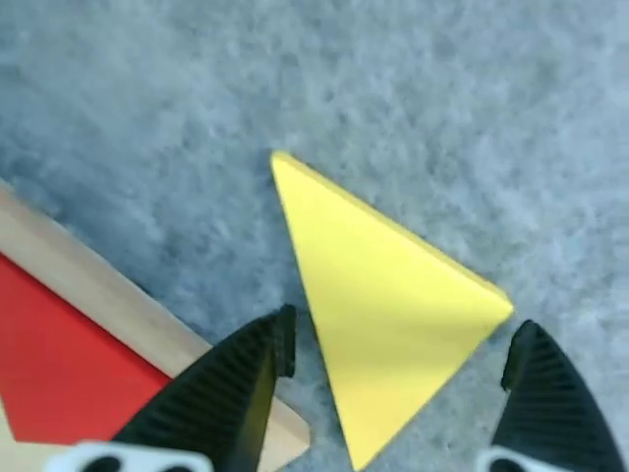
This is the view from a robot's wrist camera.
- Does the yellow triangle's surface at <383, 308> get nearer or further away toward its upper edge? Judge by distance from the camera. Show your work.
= Normal (right, down, forward): [-0.11, 0.38, -0.92]
Result: nearer
